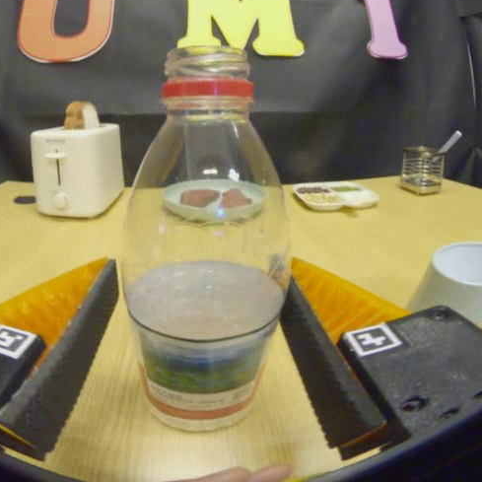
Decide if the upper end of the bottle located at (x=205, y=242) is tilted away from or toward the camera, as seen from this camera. Toward the camera
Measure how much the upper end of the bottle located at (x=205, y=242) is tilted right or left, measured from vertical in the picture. Right by 3 degrees
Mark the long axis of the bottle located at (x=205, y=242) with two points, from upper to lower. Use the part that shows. (x=212, y=46) and (x=191, y=430)
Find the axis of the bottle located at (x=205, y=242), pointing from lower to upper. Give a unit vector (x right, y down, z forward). x=0.05, y=-0.98, z=-0.22
